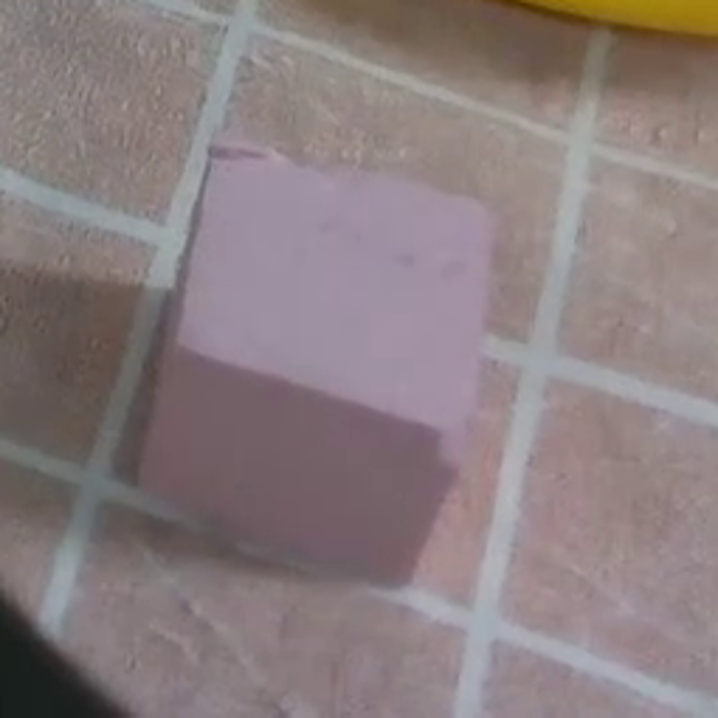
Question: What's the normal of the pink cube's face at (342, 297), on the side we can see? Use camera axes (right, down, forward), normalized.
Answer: [0.22, -0.56, -0.80]

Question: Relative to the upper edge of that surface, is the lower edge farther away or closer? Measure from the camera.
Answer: Closer

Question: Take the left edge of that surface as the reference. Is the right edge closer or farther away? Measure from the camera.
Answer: Farther away

